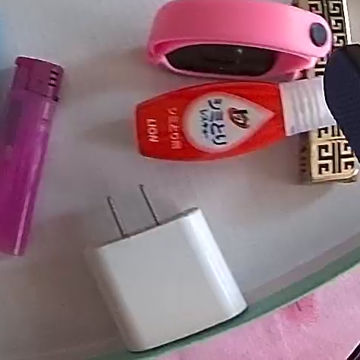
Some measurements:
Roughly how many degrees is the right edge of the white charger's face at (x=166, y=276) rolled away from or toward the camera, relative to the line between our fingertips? toward the camera by 2 degrees
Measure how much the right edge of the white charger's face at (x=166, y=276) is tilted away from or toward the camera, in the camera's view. away from the camera by 3 degrees
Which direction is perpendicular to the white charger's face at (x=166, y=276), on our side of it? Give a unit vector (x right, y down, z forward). (0.08, -0.04, -1.00)
